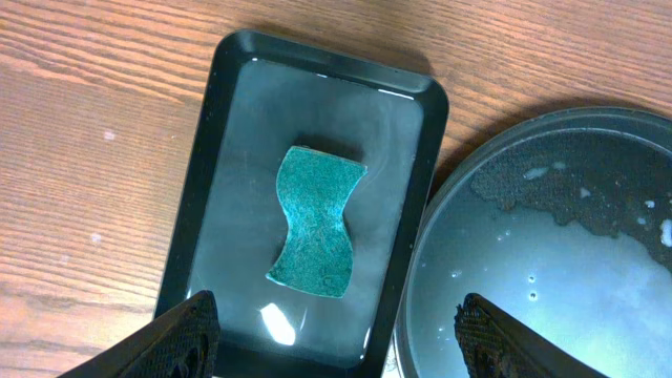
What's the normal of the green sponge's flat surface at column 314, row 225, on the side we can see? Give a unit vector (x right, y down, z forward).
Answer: (0.03, 0.00, -1.00)
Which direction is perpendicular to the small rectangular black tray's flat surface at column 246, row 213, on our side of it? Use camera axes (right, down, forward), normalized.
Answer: (0.03, 0.03, -1.00)
